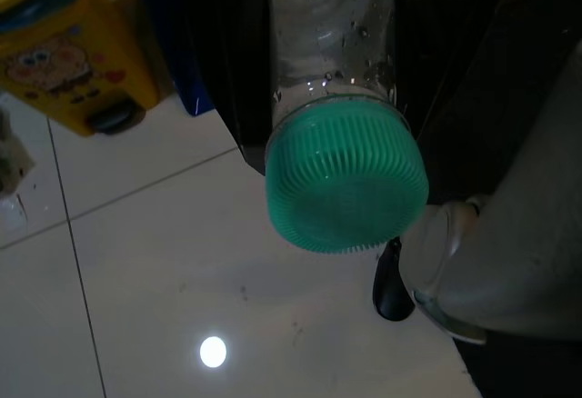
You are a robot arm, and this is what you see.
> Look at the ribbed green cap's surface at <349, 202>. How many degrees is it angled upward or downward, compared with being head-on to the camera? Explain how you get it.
Normal (right, down, forward): (0.05, 0.71, -0.70)
Result: Downward by 46°.
